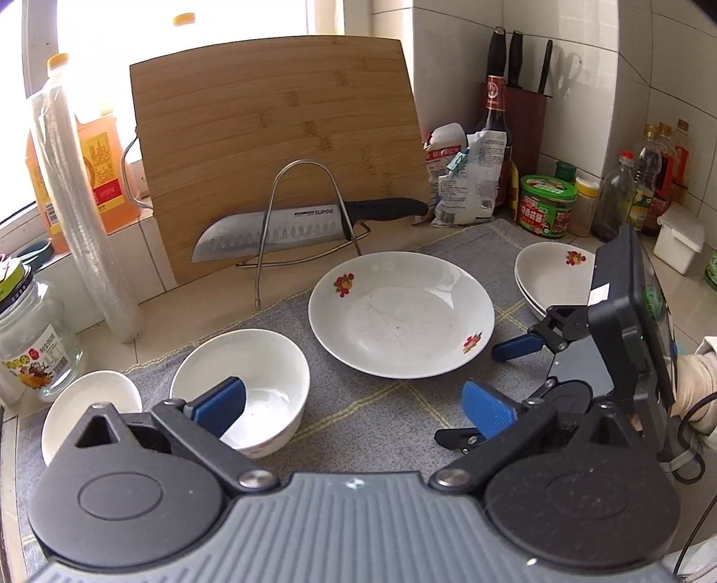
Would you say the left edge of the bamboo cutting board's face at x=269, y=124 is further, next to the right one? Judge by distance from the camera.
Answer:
No
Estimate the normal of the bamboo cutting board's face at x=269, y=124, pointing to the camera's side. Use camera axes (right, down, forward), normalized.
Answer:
[0.51, 0.22, -0.83]
